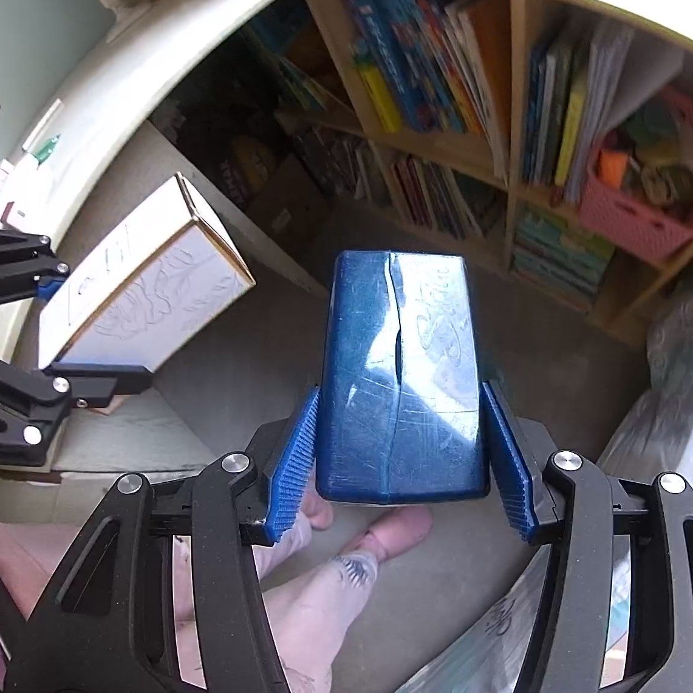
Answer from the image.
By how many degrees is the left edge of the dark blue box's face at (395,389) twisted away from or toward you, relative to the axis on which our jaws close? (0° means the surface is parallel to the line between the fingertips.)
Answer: 0°
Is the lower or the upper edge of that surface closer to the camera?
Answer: lower
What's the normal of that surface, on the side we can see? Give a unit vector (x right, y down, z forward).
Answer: [-0.12, -0.40, -0.91]
